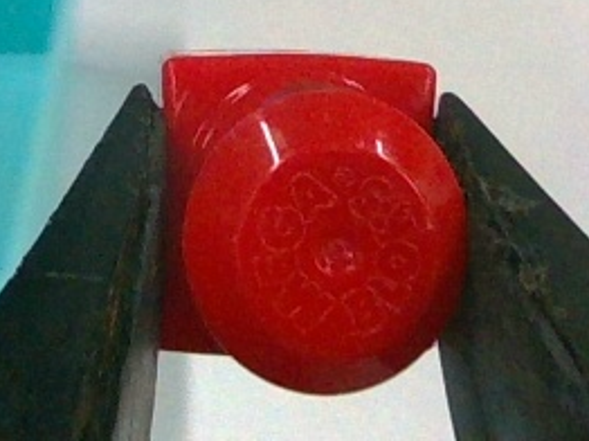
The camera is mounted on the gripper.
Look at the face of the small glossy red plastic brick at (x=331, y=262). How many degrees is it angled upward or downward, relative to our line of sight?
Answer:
11° down
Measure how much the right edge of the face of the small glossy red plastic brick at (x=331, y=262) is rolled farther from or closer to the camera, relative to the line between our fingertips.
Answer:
2° farther
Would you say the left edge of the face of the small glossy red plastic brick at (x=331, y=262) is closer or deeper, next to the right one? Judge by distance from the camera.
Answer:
Closer
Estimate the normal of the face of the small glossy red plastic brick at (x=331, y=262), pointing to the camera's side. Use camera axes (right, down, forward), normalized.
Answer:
(0.12, 0.15, -0.98)
